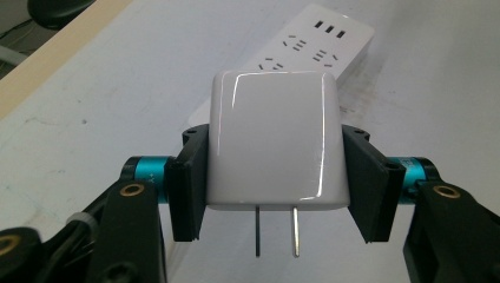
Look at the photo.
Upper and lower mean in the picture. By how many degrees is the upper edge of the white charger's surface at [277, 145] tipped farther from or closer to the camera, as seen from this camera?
17 deg farther

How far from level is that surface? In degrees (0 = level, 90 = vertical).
10 deg

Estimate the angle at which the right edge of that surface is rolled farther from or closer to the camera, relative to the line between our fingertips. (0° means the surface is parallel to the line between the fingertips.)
4 deg closer

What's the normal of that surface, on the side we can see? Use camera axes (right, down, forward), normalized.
(-0.07, -0.31, -0.95)

